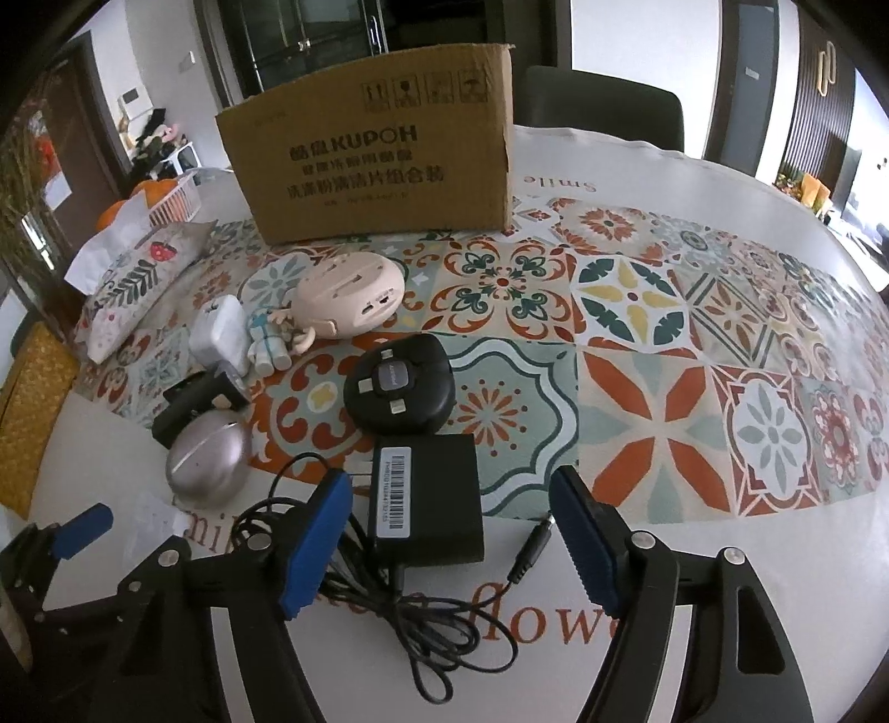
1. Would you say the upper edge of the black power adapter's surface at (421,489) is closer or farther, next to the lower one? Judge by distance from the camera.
Farther
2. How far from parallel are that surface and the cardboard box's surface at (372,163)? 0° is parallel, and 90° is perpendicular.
83 degrees
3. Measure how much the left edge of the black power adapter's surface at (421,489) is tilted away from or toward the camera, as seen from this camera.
Away by 5 degrees
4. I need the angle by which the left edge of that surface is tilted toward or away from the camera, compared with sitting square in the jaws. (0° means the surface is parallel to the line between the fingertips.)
Away by 1 degree
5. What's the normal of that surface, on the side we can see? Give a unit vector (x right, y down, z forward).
(-0.02, -0.68, -0.73)
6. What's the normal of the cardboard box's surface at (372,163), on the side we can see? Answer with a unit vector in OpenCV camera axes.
(-0.14, 0.80, -0.58)
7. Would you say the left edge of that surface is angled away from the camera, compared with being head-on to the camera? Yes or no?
Yes
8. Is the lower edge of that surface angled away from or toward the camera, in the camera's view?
Away
